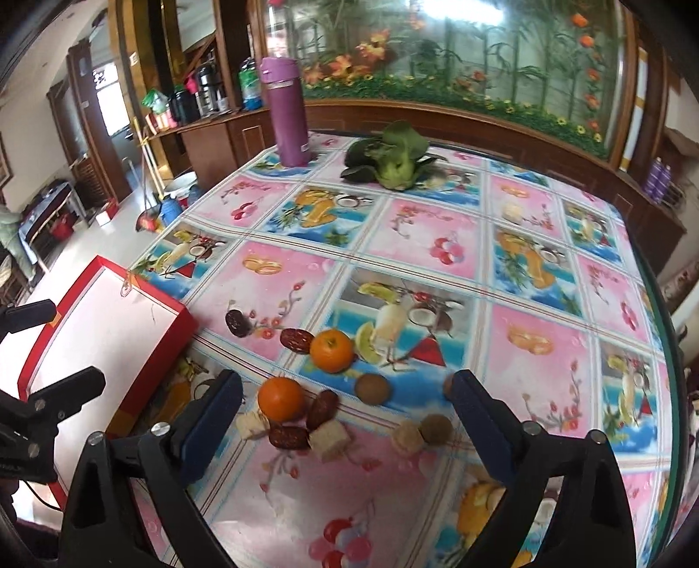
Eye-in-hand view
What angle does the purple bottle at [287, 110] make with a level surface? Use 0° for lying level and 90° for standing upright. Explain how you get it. Ends: upper [281, 54]; lower [295, 167]
Axis, lower to upper (right, down, forward): [-0.02, -0.66, -0.75]
Up: [-0.04, -0.67, -0.74]
Result: 89 degrees.
